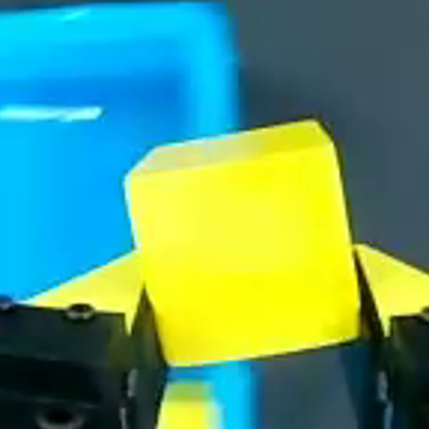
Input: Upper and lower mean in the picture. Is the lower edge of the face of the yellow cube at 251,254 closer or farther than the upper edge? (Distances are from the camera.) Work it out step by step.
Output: Normal (right, down, forward): [-0.04, 0.26, -0.96]
Result: farther
